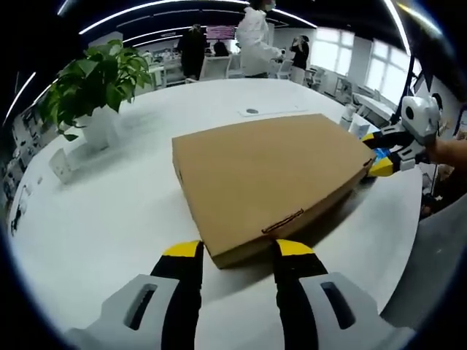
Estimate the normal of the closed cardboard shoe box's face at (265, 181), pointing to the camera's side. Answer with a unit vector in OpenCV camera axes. x=0.05, y=-0.67, z=-0.74
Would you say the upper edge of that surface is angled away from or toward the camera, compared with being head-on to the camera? Away.
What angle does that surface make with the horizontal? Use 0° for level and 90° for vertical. 2°.
